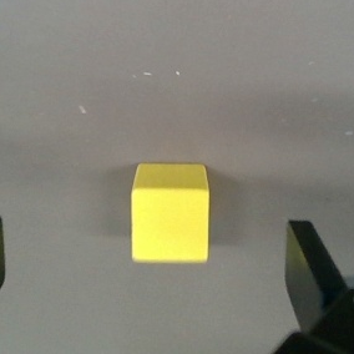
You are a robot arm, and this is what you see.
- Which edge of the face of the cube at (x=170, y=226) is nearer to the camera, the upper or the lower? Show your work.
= Normal (right, down, forward): (0.00, 0.32, -0.95)
Result: The upper edge.
